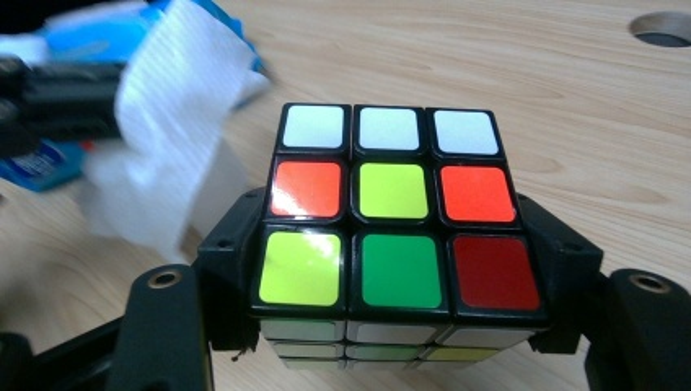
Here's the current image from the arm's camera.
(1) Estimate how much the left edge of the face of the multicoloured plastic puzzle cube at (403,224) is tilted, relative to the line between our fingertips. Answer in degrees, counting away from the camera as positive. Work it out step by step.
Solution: Normal (right, down, forward): (0.00, -0.53, -0.85)
Line between the fingertips: (1.00, 0.01, 0.01)
Result: 1
